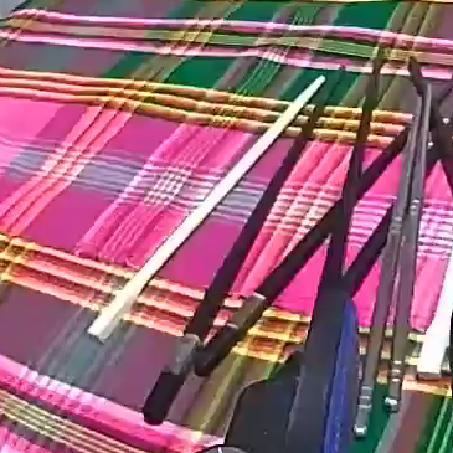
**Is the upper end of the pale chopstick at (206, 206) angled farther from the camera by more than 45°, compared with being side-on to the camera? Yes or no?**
No.

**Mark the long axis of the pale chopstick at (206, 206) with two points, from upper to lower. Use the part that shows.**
(323, 77) and (91, 336)

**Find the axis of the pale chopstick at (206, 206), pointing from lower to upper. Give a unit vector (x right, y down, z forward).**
x=0.54, y=-0.63, z=0.57

